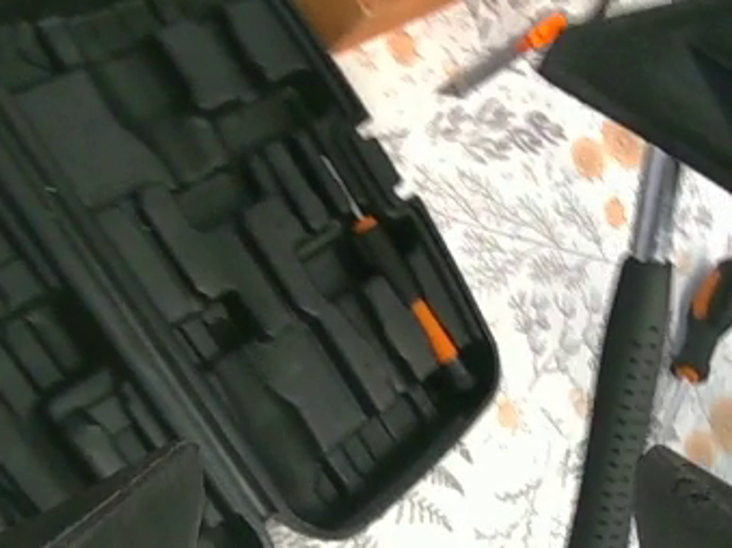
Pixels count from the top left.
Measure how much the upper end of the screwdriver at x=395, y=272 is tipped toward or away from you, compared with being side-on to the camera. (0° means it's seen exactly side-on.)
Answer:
toward by 2°
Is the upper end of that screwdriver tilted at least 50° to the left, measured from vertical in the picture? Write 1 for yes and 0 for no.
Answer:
0
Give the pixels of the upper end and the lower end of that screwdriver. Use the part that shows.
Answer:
x=320, y=156 and x=468, y=384
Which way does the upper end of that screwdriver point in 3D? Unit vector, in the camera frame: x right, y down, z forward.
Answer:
x=-0.55, y=-0.84, z=-0.01
